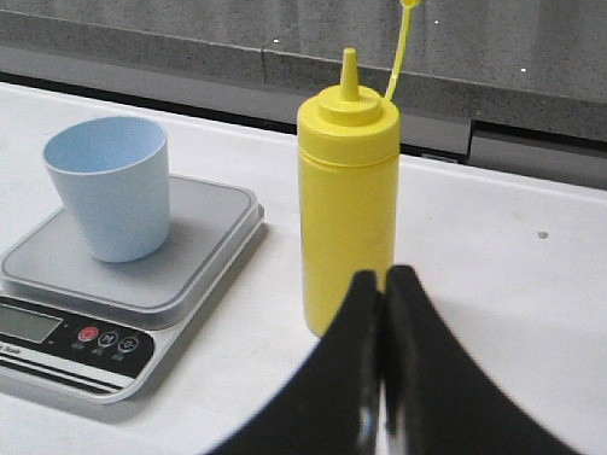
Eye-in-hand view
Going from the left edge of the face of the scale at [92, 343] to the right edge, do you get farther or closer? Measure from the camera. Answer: Closer
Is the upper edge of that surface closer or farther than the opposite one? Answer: Farther
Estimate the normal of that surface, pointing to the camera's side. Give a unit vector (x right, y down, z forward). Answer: (-0.07, -0.74, -0.67)
